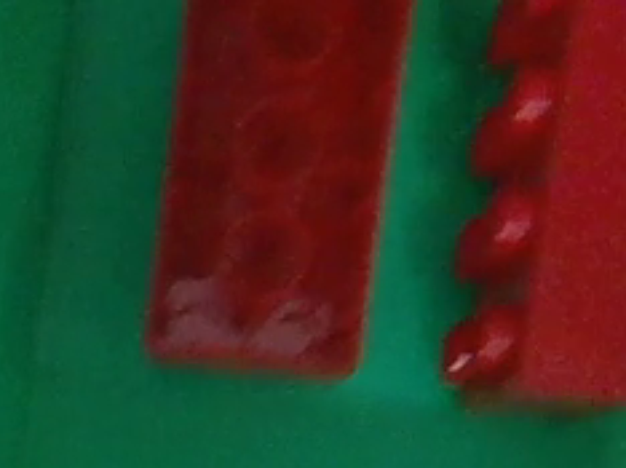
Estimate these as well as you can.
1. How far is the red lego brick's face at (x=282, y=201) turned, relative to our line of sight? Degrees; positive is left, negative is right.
-1
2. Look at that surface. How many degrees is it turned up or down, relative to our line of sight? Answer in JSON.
{"direction": "up", "degrees": 11}
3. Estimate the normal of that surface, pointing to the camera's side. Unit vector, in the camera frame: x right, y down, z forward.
x=0.05, y=-0.17, z=-0.99
